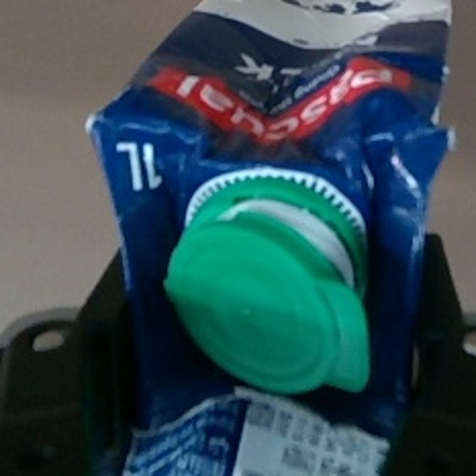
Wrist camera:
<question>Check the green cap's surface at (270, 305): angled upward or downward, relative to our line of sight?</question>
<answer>down</answer>
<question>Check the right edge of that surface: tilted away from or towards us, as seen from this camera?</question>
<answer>towards</answer>
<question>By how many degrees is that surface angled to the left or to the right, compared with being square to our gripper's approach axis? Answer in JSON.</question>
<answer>{"direction": "left", "degrees": 15}</answer>
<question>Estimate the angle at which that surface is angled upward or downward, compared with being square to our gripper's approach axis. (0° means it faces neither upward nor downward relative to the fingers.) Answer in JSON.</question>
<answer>{"direction": "down", "degrees": 6}</answer>
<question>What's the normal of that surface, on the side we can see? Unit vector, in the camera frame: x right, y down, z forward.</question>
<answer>(-0.37, 0.48, -0.79)</answer>
